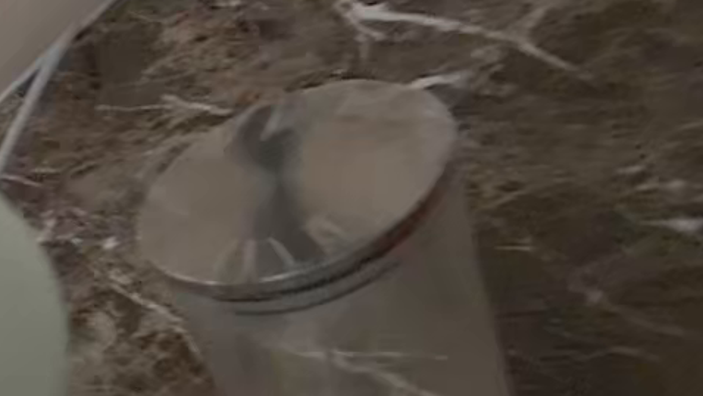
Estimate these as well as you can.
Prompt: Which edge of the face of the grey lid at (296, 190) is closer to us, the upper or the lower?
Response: Lower

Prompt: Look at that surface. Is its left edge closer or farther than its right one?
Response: Farther

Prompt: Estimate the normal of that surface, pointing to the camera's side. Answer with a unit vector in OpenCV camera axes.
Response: x=-0.24, y=-0.69, z=-0.68

